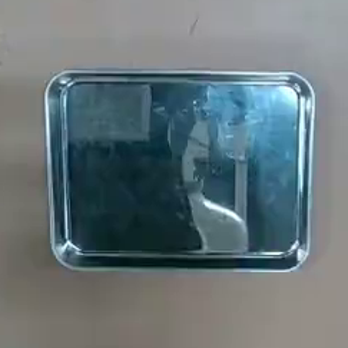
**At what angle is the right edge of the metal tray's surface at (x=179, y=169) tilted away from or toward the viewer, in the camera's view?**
toward by 5 degrees

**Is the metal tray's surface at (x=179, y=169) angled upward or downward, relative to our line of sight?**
down

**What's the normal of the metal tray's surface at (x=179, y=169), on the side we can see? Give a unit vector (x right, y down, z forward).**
[-0.10, 0.18, -0.98]

